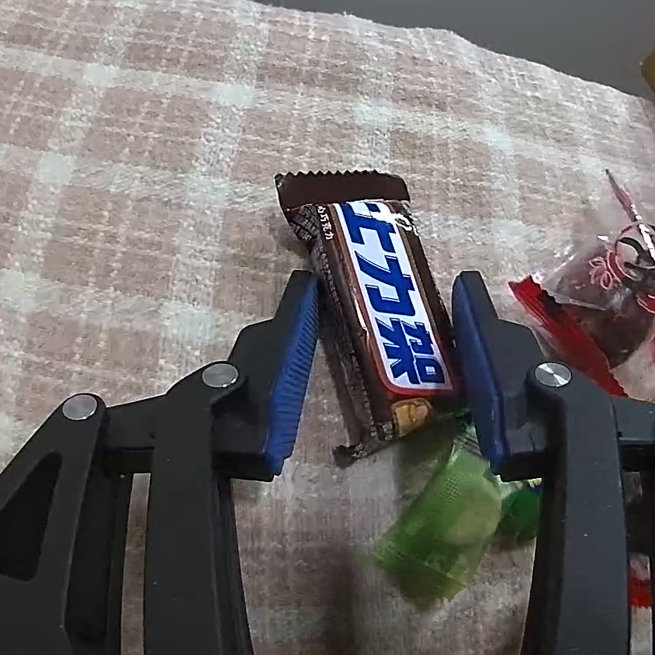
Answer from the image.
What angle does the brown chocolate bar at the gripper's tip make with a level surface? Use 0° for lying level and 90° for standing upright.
0 deg
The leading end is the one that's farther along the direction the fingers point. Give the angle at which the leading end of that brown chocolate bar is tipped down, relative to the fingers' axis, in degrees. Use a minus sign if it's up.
-45
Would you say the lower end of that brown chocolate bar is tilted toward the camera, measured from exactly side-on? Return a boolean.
True
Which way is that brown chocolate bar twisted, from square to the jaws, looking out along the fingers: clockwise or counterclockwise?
Counterclockwise
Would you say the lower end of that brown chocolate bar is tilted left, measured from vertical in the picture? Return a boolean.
False
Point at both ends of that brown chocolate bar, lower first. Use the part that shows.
(413, 446) and (343, 158)
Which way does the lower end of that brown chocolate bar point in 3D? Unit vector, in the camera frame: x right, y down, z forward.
[0.19, 0.96, -0.19]
